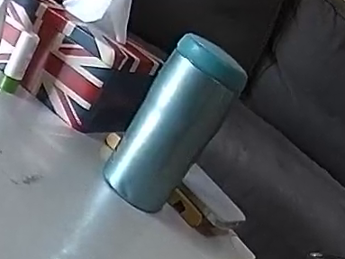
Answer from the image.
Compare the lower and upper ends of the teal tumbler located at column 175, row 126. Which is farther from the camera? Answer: the lower end
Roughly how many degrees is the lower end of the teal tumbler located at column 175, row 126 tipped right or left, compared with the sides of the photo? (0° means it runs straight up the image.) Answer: left by 31°
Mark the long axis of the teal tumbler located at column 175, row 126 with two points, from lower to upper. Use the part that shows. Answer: column 128, row 204 and column 220, row 48
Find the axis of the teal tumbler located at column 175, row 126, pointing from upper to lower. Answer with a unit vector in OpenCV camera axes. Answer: x=-0.52, y=0.81, z=0.28
